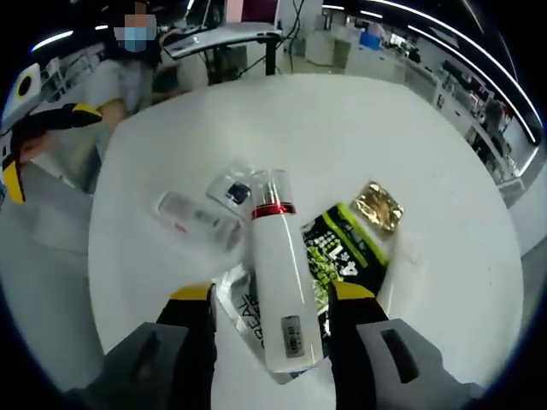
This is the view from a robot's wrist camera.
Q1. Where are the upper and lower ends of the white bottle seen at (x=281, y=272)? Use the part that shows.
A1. (x=267, y=170) and (x=294, y=371)

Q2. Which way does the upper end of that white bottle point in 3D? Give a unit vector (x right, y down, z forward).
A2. (-0.12, -0.85, 0.52)

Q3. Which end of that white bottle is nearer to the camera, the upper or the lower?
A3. the lower end

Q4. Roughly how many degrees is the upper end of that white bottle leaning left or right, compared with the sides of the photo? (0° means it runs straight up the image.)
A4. 8 degrees left

